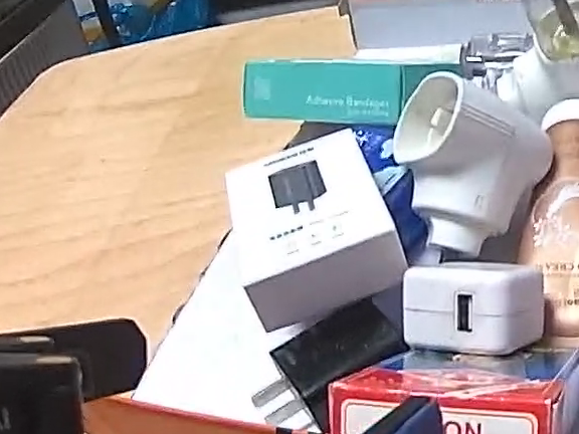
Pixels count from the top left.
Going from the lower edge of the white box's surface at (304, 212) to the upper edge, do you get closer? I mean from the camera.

Nope

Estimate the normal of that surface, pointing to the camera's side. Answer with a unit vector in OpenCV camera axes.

(-0.30, -0.75, -0.59)

